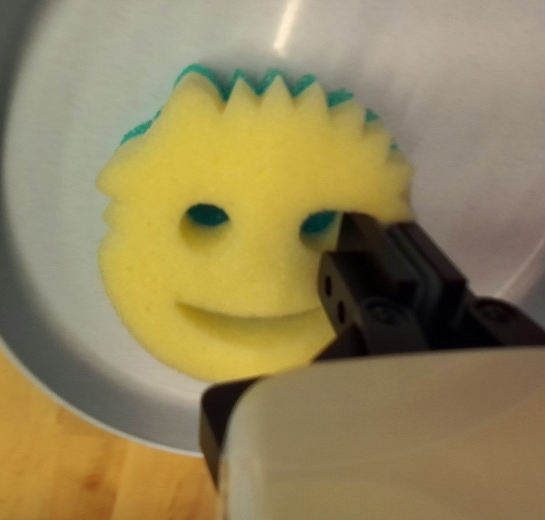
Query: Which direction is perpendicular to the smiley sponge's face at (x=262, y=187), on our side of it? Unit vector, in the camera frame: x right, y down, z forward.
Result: x=0.17, y=0.42, z=-0.89
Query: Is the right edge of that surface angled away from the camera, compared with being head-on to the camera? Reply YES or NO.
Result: YES
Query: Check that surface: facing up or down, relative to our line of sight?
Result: down
